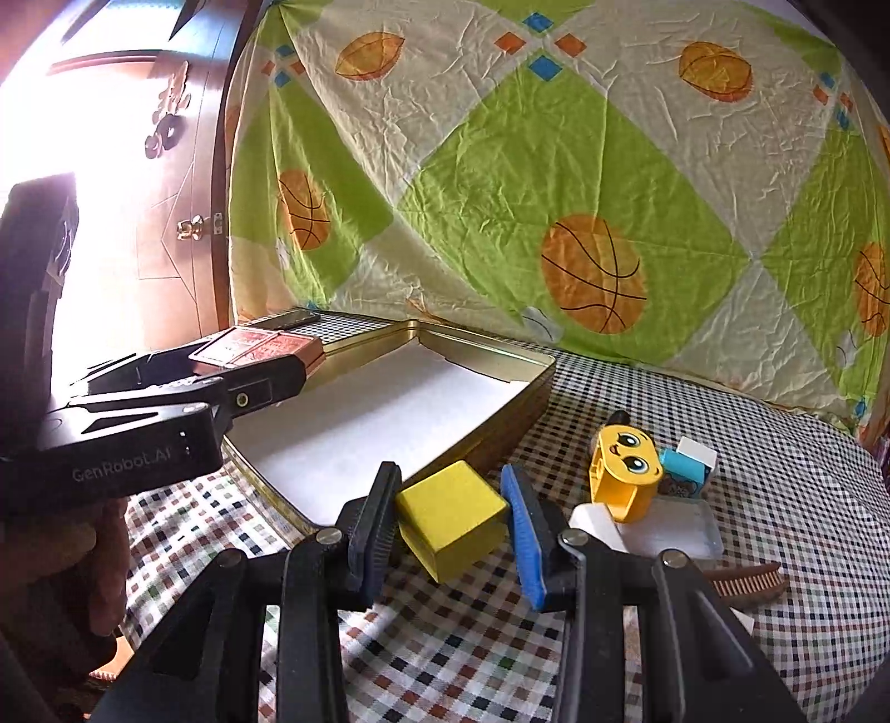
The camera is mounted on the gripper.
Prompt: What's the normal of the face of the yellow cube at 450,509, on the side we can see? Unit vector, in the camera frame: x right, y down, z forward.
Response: x=-0.06, y=-0.81, z=-0.58

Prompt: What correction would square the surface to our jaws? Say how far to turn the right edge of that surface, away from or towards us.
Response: turn it 3° away from us

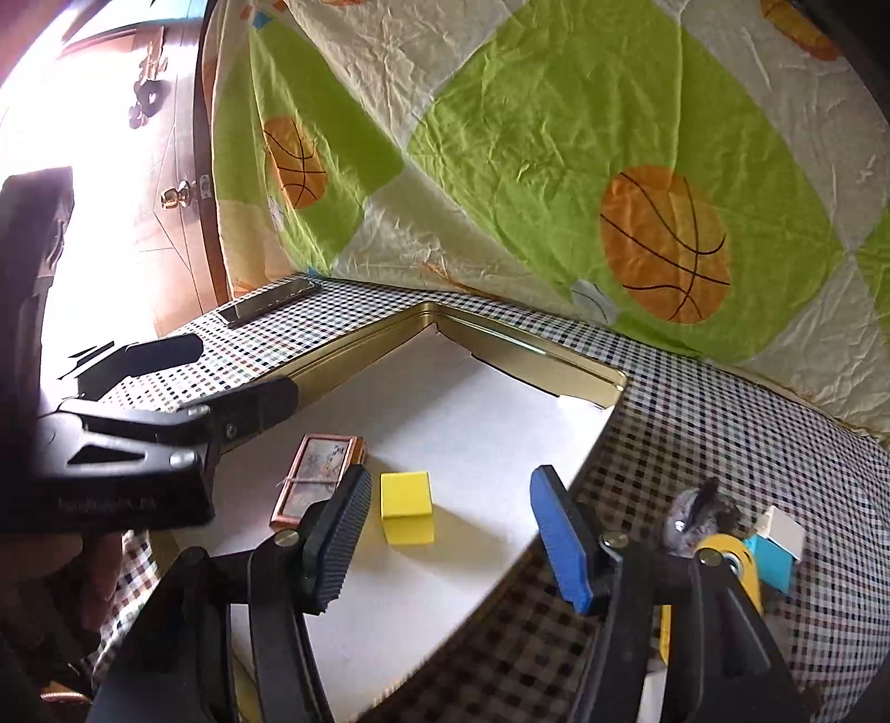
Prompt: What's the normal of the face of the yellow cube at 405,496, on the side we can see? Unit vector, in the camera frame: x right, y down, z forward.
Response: x=0.01, y=-0.86, z=-0.51

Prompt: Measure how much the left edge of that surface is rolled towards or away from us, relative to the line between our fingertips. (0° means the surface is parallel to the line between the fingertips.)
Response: 1° towards

